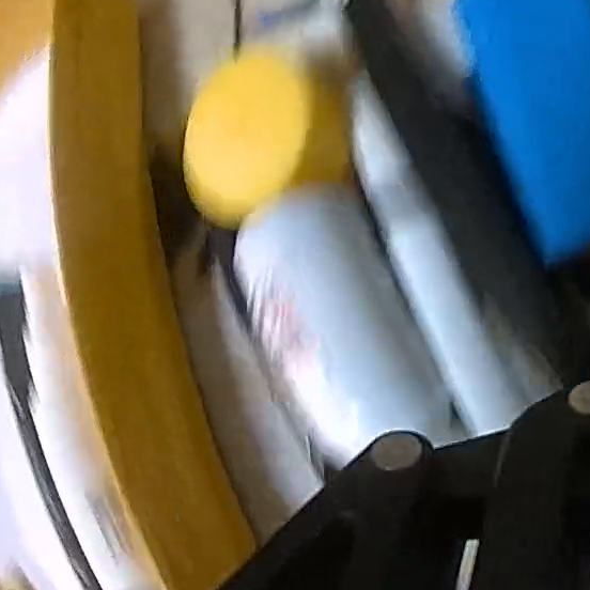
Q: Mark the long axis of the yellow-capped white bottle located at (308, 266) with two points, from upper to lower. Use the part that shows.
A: (242, 53) and (407, 466)
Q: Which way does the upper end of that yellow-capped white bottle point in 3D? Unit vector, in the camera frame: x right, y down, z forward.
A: x=-0.36, y=-0.89, z=0.26
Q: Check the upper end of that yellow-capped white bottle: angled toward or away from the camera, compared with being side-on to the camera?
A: away
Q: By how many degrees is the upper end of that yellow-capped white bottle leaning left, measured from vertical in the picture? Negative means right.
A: 22
